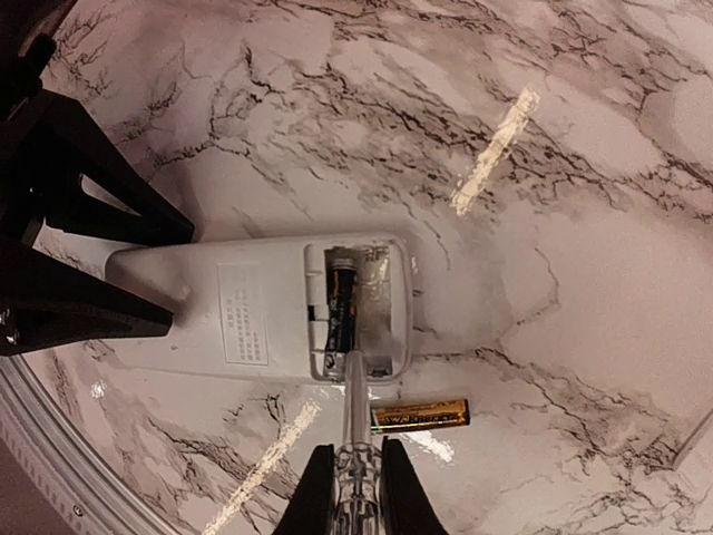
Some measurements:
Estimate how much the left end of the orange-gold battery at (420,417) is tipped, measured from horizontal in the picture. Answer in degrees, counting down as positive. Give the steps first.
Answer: Ends: left (371,422); right (469,411)
Result: 7
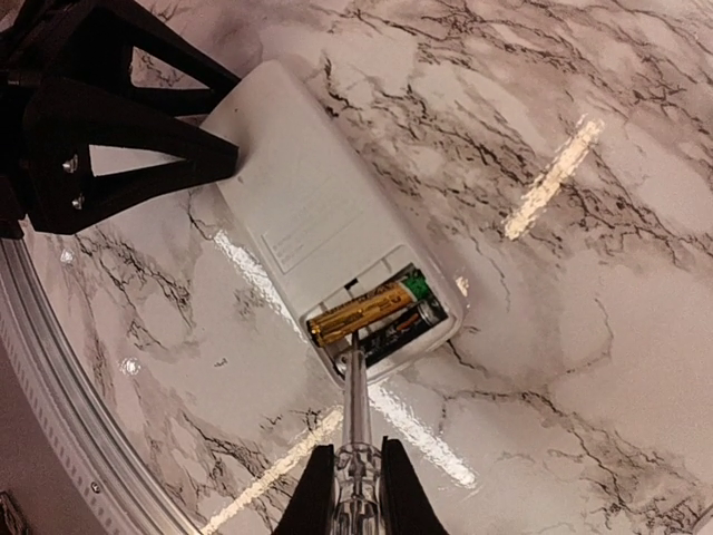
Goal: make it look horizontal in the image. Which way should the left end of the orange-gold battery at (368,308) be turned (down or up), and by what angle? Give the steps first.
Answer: Ends: left (311,335); right (425,281)
Result: turn it 26 degrees up
